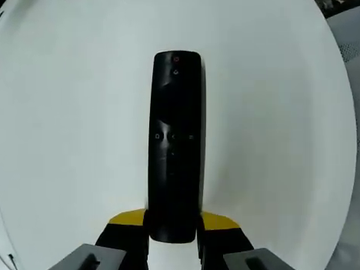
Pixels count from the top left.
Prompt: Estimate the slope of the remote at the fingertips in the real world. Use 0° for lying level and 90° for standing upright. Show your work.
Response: Ends: upper (181,50); lower (172,243)
Axis, lower to upper (right, down, forward): x=0.05, y=-1.00, z=0.06
Up: x=-0.04, y=-0.03, z=-1.00
Result: 2°.

